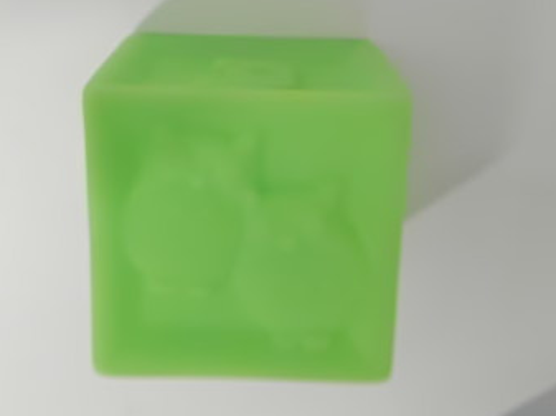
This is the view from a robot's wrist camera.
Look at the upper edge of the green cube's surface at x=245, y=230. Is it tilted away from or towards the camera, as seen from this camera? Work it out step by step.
Normal (right, down, forward): [0.03, 0.33, -0.95]
Result: Towards the camera.
